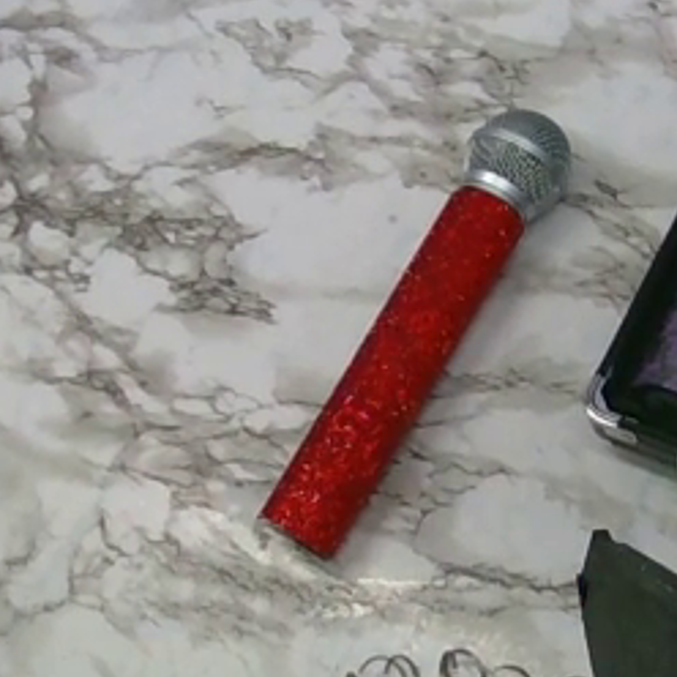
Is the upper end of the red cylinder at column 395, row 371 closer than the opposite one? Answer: no
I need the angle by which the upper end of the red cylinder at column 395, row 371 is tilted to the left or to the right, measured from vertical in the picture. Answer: right by 31°
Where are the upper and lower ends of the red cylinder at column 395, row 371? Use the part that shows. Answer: column 499, row 198 and column 294, row 539
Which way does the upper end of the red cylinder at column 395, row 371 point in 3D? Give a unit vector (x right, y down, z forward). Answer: (0.51, -0.83, 0.22)
